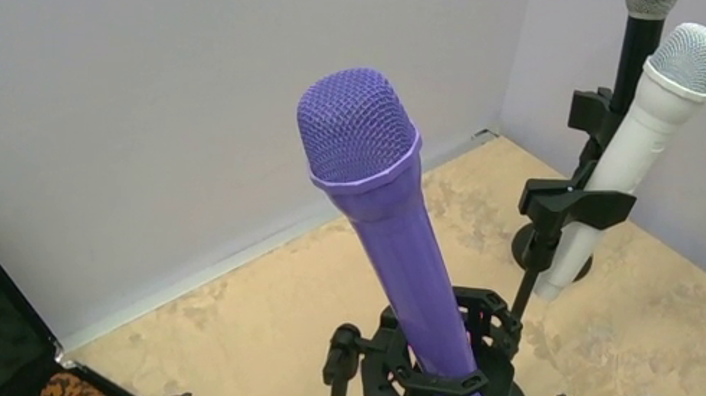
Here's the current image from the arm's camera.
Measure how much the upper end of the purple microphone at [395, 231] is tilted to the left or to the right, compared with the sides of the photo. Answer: to the left by 22 deg
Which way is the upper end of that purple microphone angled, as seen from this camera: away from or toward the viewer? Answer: toward the viewer
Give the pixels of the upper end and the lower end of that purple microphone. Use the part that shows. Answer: [332, 74] and [454, 380]
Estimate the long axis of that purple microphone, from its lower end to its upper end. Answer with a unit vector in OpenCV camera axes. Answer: [-0.33, -0.74, -0.58]
